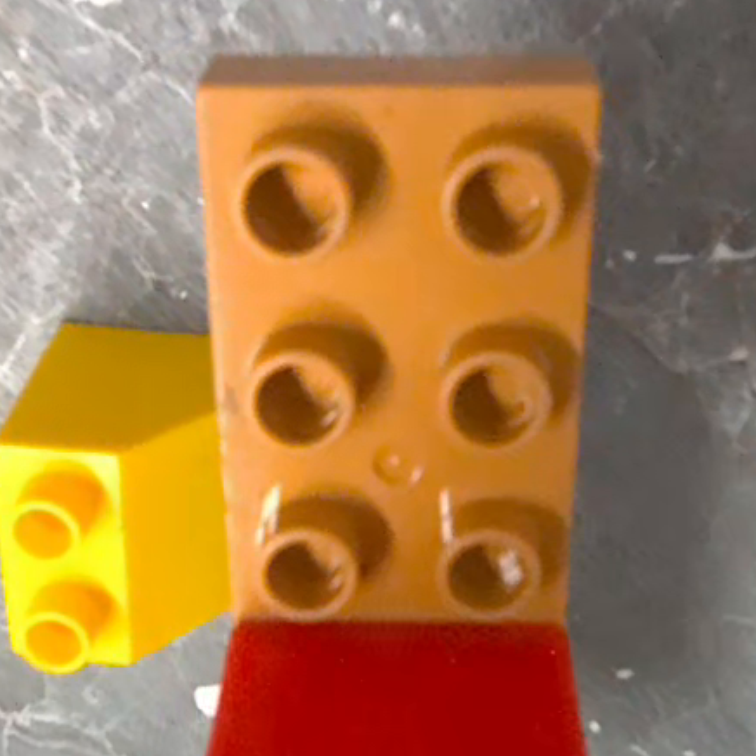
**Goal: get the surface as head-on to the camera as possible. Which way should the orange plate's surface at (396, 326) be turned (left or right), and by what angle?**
turn it right by 2°

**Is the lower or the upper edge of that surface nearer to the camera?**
the upper edge

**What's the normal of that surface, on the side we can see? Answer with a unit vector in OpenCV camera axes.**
[-0.04, 0.44, -0.90]

